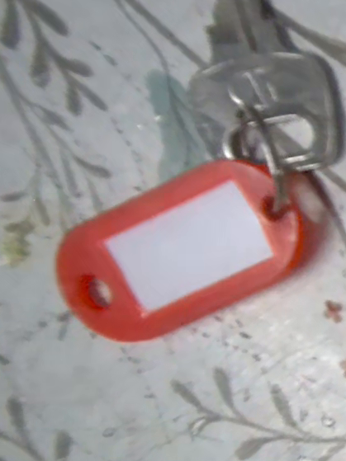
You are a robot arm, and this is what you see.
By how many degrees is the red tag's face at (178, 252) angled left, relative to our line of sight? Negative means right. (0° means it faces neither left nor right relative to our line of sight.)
42
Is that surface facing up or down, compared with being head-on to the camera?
Down
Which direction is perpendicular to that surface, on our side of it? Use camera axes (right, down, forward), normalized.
(-0.67, 0.11, -0.73)
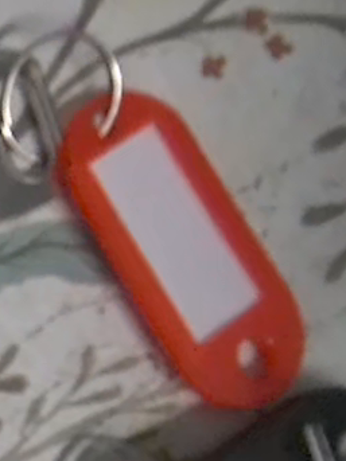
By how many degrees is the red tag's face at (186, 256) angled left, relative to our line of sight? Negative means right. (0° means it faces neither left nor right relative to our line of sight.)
-40
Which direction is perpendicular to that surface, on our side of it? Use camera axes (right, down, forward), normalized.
(0.62, -0.25, -0.74)
